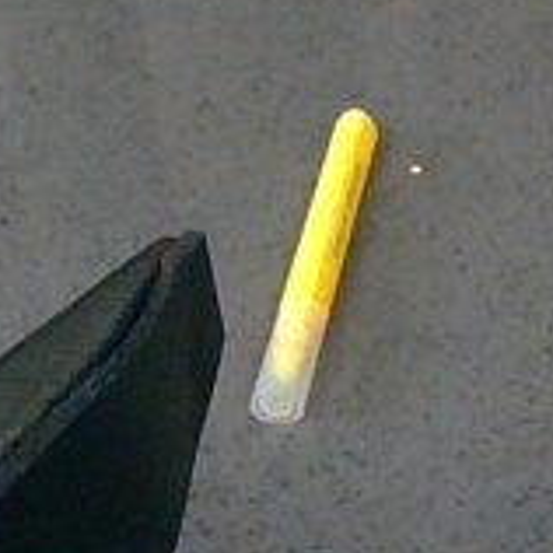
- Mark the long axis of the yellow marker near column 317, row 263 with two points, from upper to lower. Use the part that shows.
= column 361, row 111 and column 271, row 423
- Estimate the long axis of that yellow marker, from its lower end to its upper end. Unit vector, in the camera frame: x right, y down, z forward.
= x=0.21, y=-0.72, z=0.66
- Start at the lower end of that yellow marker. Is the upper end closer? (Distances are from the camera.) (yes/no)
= No
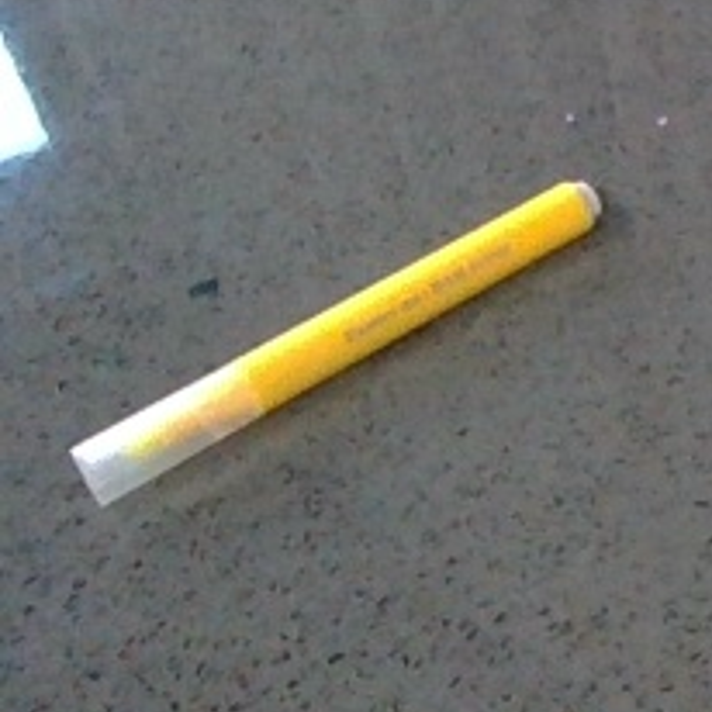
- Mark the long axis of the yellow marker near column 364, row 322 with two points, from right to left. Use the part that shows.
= column 594, row 191 and column 85, row 480
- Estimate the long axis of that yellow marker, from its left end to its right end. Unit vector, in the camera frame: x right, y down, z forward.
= x=0.85, y=-0.50, z=0.18
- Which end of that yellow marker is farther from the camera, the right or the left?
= Right
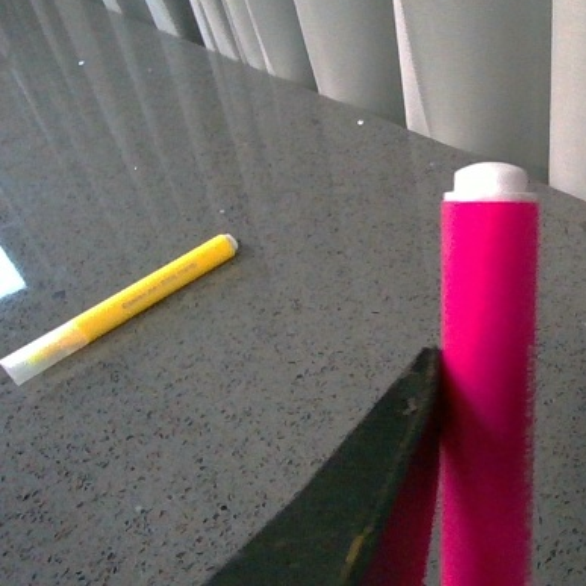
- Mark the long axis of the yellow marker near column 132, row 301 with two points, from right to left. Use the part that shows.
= column 235, row 239 and column 7, row 374
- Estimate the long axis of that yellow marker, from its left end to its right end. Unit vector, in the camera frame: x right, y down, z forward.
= x=0.76, y=-0.55, z=0.35
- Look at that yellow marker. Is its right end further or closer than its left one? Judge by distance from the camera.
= Further
